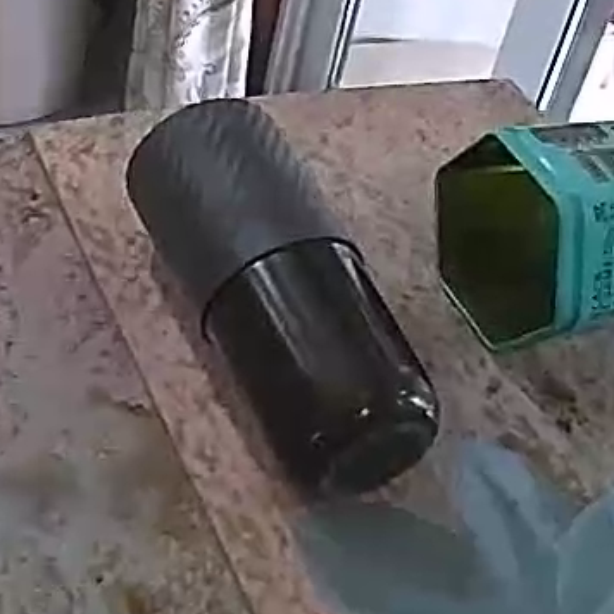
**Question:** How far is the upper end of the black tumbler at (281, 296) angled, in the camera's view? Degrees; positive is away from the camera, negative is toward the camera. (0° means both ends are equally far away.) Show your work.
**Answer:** Ends: upper (176, 110); lower (381, 485)
Axis, lower to upper (right, down, forward): (-0.43, -0.78, 0.46)
Result: 30

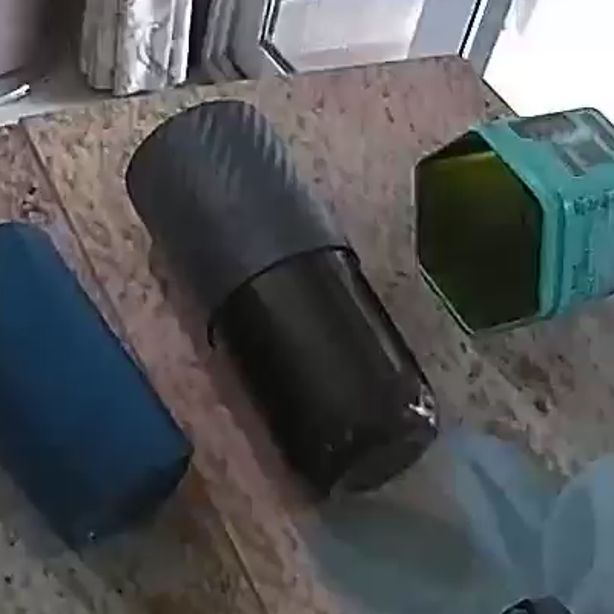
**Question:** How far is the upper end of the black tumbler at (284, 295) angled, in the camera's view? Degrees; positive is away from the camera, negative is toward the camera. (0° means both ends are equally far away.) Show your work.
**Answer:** Ends: upper (180, 111); lower (383, 483)
Axis, lower to upper (right, down, forward): (-0.45, -0.81, 0.37)
Result: 24

